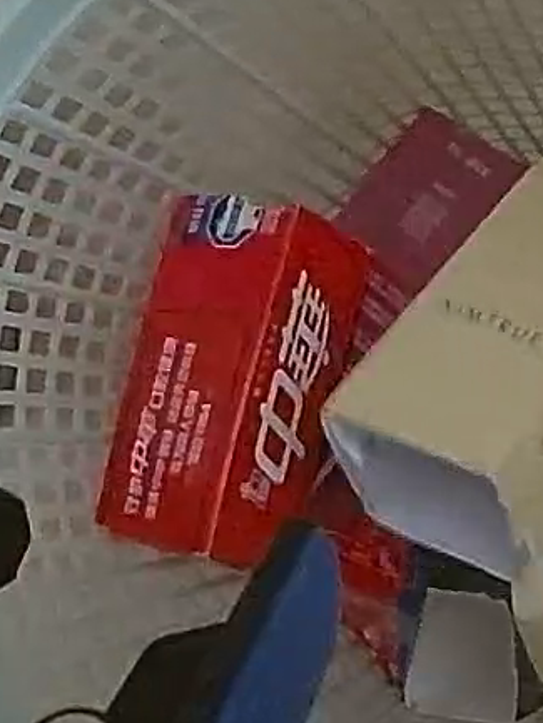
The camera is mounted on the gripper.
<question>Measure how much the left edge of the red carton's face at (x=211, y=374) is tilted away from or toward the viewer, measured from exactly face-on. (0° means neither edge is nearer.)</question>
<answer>33° away from the viewer</answer>
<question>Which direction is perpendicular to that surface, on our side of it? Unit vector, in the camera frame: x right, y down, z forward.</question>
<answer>x=-0.49, y=-0.15, z=-0.86</answer>
